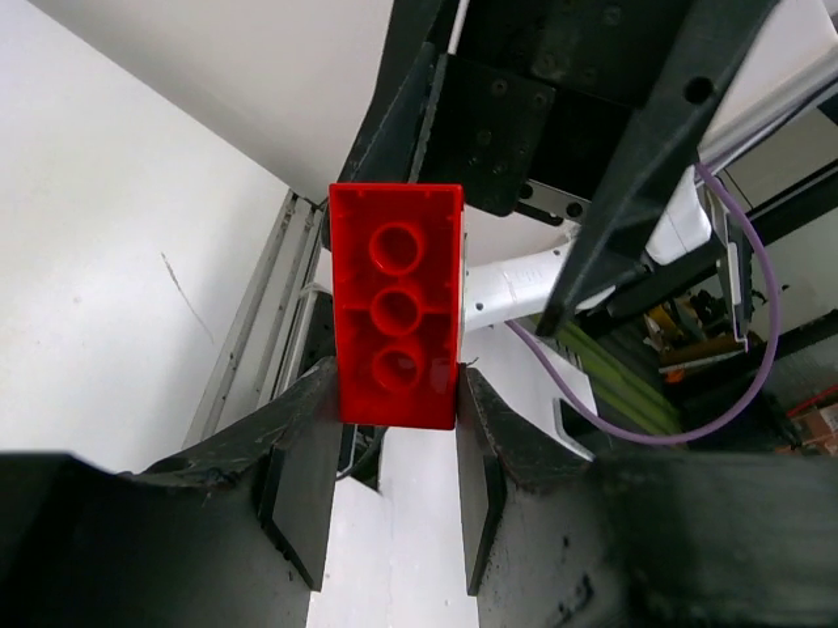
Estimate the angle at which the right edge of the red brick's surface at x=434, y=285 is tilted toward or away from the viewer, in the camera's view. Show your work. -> Normal (right, down, forward): x=-0.12, y=0.24, z=-0.96
Result: Toward by 6 deg
